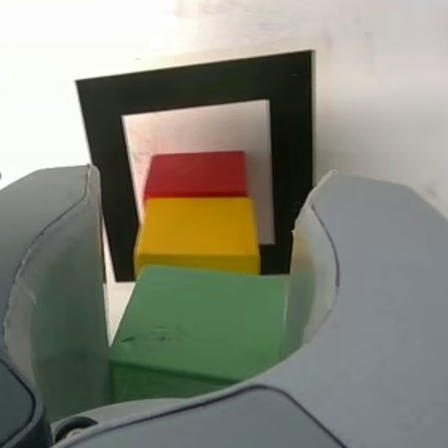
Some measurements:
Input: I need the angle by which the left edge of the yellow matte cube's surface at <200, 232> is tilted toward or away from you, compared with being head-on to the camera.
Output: away by 3°
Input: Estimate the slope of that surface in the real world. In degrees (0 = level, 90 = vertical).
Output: 86°
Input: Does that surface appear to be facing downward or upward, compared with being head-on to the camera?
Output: up
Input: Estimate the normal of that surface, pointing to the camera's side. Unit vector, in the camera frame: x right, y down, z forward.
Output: x=-0.01, y=-0.83, z=-0.56
